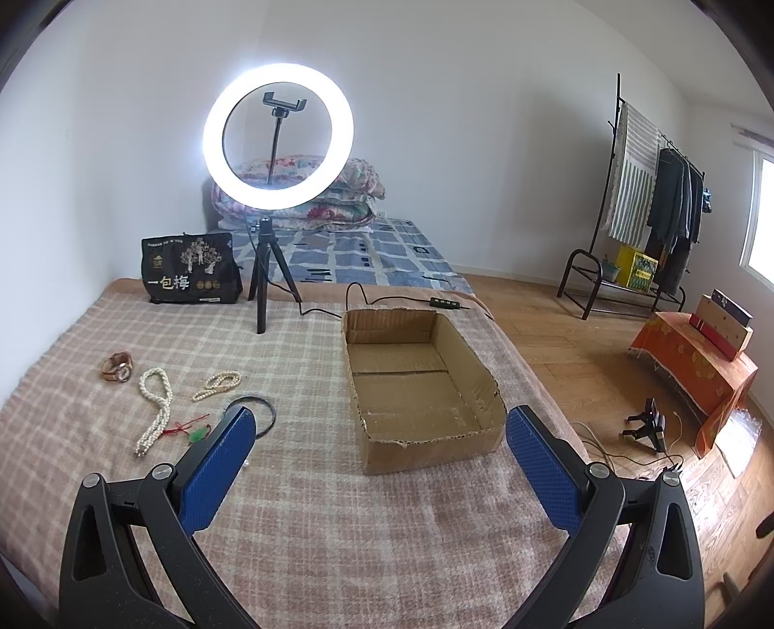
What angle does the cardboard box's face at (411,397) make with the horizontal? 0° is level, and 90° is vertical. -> 1 deg
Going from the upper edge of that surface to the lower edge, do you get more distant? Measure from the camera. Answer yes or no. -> No
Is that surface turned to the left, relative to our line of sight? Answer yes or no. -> No
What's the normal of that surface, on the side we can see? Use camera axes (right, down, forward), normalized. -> (0.12, -0.88, -0.46)
